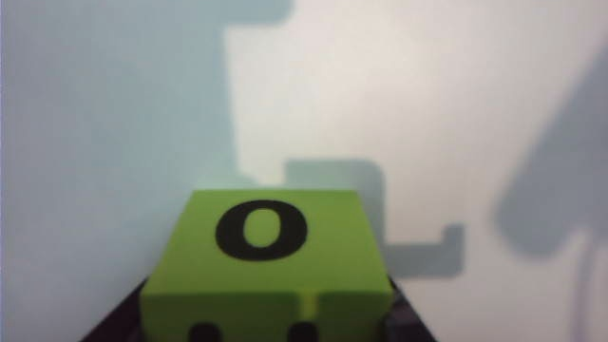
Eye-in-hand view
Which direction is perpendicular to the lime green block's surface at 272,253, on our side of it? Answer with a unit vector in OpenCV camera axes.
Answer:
[0.03, -0.94, -0.34]
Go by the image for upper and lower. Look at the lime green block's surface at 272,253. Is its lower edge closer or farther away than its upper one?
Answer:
closer
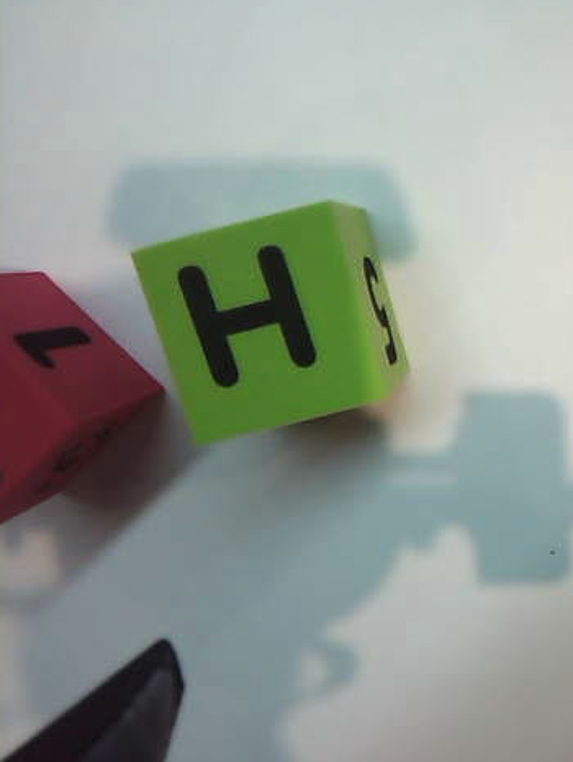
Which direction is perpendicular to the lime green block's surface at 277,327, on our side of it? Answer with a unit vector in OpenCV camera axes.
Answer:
[-0.27, 0.17, -0.95]
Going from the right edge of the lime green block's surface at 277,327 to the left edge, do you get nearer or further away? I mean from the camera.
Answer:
further away
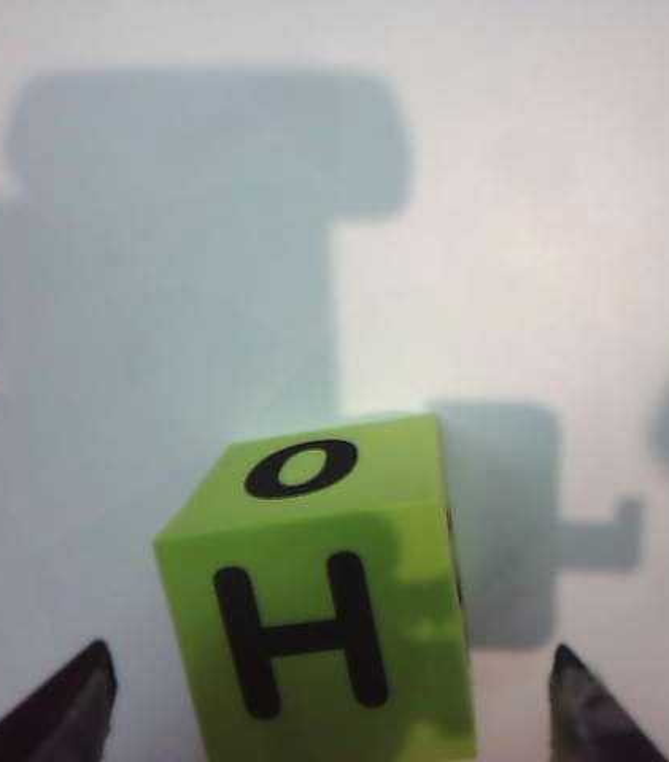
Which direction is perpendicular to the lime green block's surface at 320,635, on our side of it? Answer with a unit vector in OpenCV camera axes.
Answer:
[-0.14, 0.23, -0.96]
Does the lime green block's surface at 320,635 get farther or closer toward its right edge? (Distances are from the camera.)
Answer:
closer
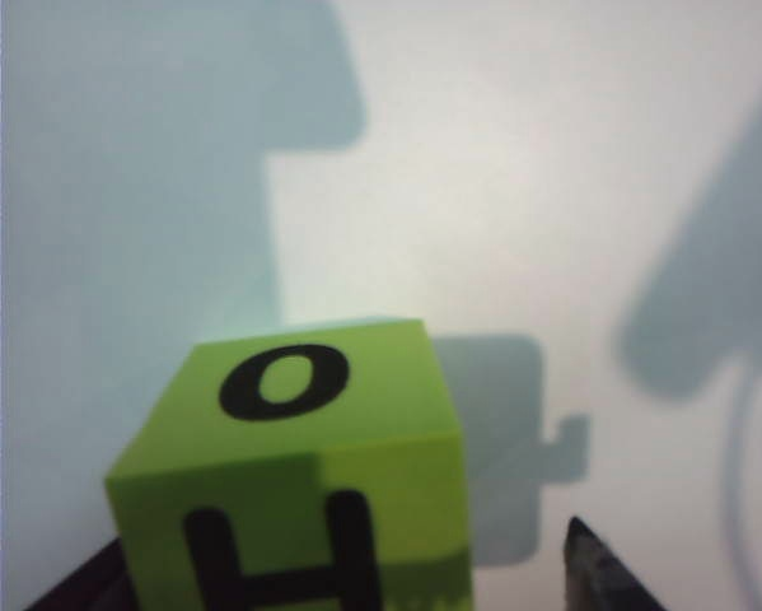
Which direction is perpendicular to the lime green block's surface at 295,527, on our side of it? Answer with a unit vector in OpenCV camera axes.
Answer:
[0.05, 0.24, -0.97]
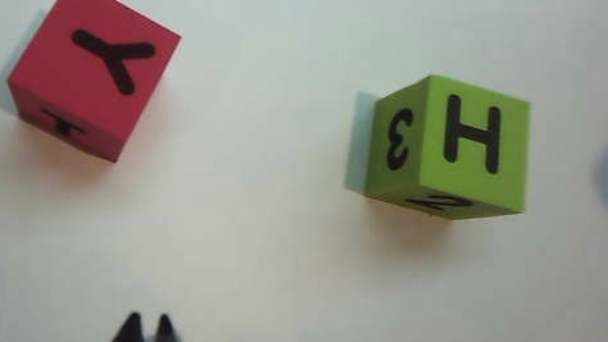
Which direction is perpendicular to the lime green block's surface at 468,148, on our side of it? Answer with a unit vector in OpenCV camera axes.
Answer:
[0.37, -0.15, -0.92]
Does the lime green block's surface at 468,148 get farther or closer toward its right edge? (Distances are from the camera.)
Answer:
farther
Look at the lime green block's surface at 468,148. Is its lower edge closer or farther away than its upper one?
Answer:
closer
